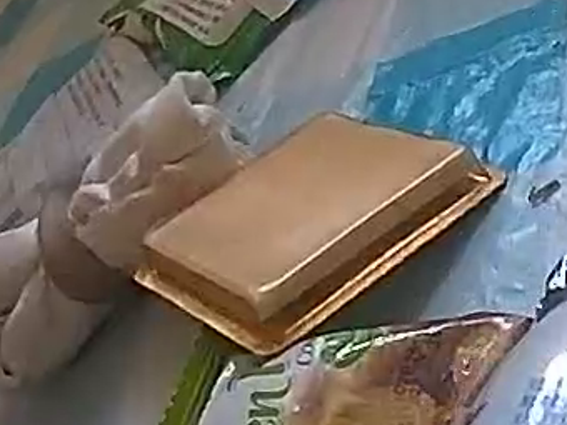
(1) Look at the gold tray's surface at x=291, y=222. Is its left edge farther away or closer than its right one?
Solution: farther away
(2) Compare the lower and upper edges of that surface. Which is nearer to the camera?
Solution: the lower edge
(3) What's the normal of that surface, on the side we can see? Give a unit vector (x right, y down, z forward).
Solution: [-0.37, -0.81, -0.45]
